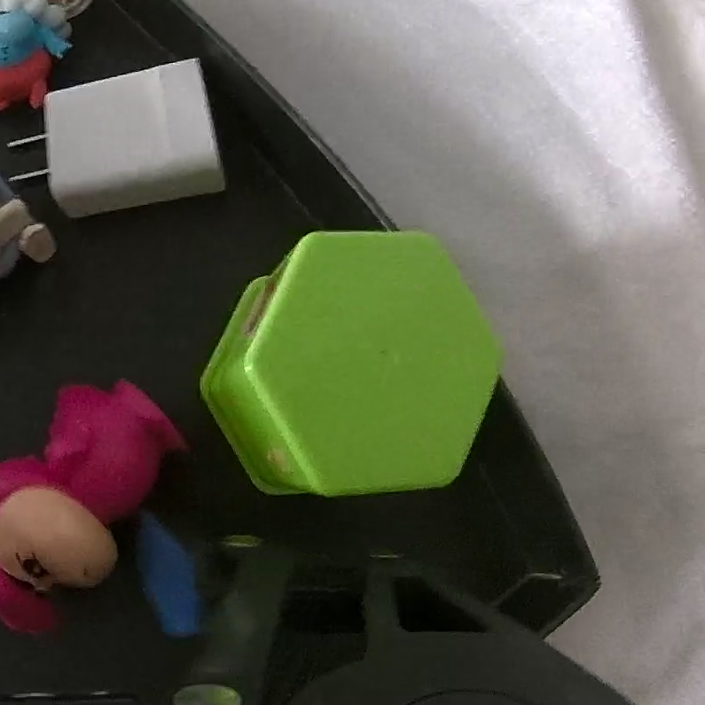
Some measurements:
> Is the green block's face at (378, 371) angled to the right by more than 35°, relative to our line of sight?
no
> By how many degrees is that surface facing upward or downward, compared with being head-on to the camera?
up by 7°
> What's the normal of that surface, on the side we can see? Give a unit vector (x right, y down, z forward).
(0.31, -0.14, -0.94)
